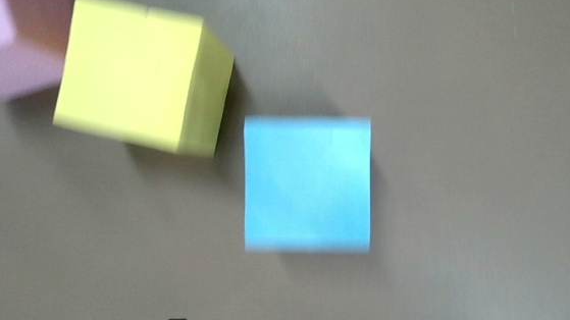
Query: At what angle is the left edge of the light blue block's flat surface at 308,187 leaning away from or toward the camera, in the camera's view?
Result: 4 deg away
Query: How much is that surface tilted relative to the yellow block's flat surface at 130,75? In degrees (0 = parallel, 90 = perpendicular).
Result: 1 deg
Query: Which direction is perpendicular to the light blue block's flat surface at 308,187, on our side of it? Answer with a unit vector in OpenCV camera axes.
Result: [-0.12, -0.03, -0.99]
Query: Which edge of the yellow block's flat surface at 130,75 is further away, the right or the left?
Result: left
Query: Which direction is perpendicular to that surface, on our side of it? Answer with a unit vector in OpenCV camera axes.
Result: [-0.12, -0.02, -0.99]
